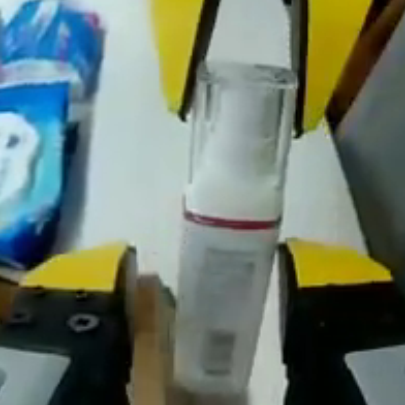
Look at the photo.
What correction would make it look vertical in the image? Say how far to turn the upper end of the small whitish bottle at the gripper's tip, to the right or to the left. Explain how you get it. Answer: Ends: upper 248,65; lower 208,393
Result: Turn it to the left by 7 degrees.
